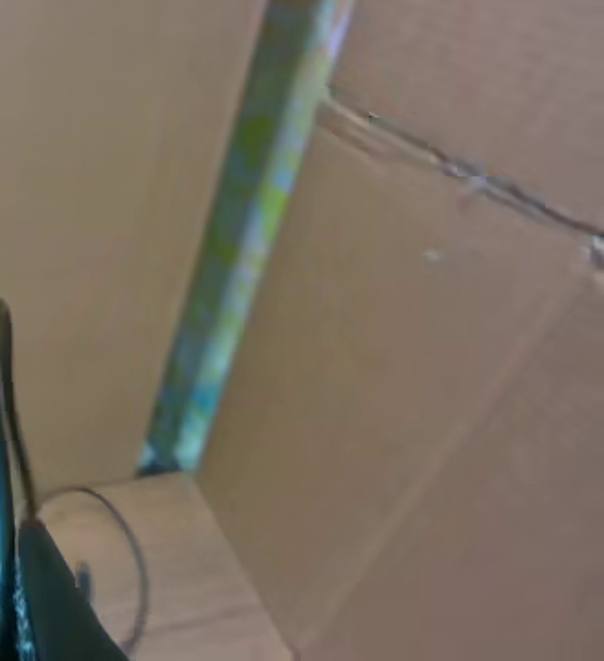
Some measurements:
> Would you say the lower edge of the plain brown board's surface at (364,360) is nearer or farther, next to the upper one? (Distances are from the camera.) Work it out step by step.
Normal (right, down, forward): x=-0.80, y=0.12, z=-0.59
Result: Farther
